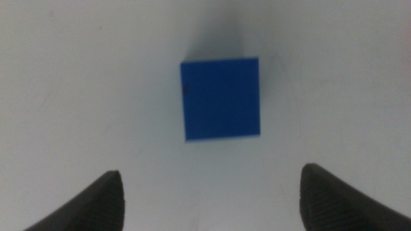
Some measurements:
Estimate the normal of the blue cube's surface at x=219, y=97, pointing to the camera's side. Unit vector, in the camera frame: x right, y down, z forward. (0.04, 0.15, -0.99)
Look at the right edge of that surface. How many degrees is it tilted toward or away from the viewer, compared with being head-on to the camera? 5 degrees away from the viewer
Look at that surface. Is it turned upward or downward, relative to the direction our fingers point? upward
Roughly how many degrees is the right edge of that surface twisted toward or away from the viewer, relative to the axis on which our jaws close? 3 degrees away from the viewer
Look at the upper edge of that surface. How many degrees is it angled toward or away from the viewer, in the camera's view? 5 degrees toward the viewer
